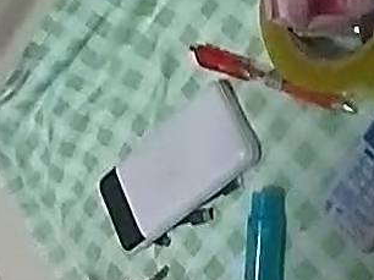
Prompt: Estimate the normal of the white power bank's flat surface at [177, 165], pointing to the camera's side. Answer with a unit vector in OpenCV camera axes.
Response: x=-0.61, y=-0.07, z=-0.79

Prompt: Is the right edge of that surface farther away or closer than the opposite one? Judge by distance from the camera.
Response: closer

